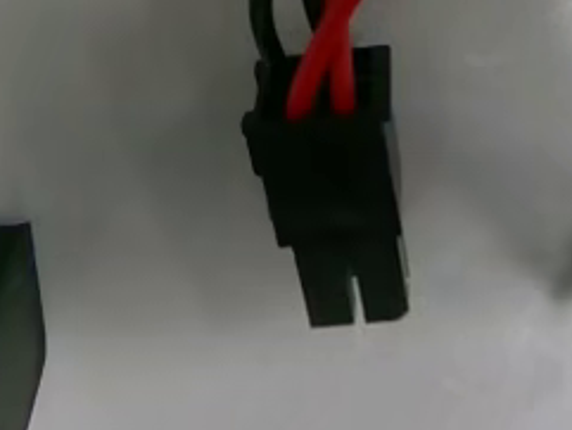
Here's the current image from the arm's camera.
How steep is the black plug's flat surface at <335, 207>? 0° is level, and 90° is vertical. 5°
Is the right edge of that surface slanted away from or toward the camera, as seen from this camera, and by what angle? 0°
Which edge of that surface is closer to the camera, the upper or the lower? upper
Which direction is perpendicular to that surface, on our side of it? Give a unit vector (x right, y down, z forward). (-0.05, 0.65, -0.76)
